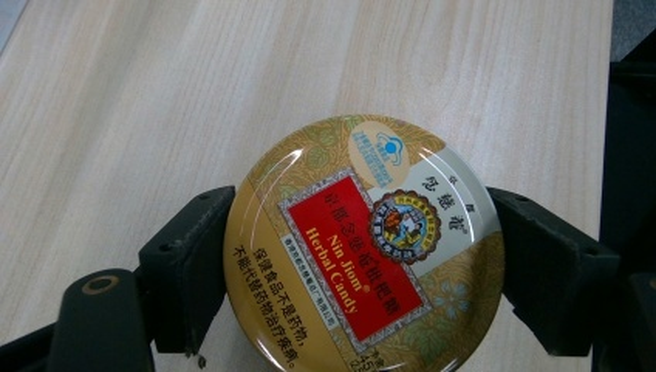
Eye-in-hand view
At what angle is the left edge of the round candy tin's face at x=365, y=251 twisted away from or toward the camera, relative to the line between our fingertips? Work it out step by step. Normal (right, down, forward): x=-0.03, y=-0.13, z=-0.99
Line between the fingertips: x=1.00, y=0.00, z=0.00
Result: Away by 1 degree
